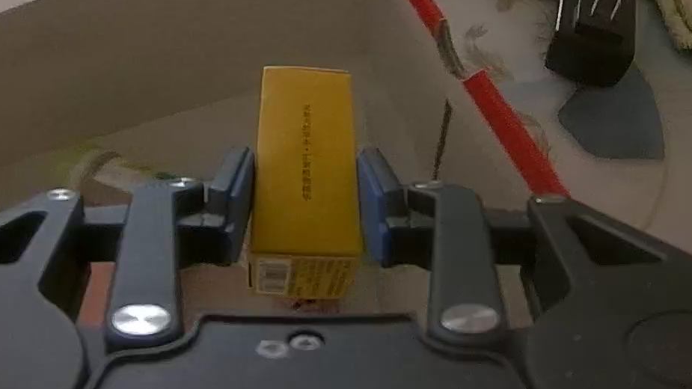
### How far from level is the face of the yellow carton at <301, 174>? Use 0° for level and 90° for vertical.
9 degrees.

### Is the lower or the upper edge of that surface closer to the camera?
The lower edge.

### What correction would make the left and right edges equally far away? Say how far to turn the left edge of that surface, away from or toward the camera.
Turn it 4 degrees away from the camera.

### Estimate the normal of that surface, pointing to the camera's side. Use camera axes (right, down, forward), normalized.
x=0.11, y=-0.53, z=-0.84

